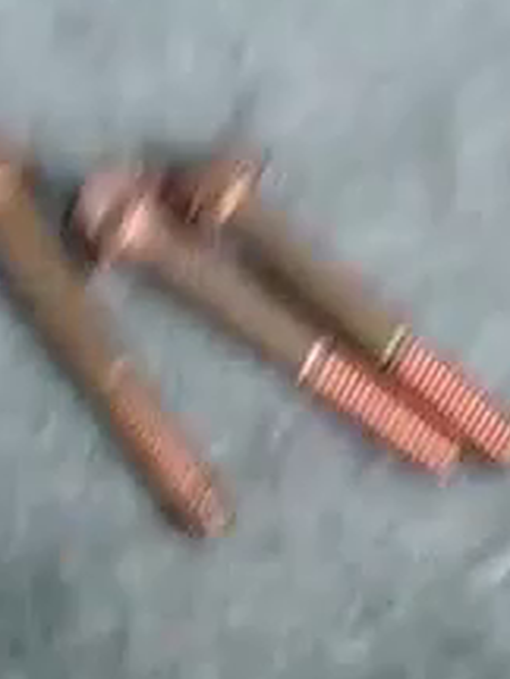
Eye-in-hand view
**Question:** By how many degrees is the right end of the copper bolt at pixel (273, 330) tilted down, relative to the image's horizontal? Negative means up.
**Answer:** 37

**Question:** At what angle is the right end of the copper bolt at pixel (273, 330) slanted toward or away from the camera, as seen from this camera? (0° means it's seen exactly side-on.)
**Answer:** 2° toward the camera

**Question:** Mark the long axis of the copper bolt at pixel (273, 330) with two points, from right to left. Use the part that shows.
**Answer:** (452, 467) and (85, 186)

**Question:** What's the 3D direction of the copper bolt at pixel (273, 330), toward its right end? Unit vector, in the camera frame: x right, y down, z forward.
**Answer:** x=0.80, y=0.60, z=-0.04

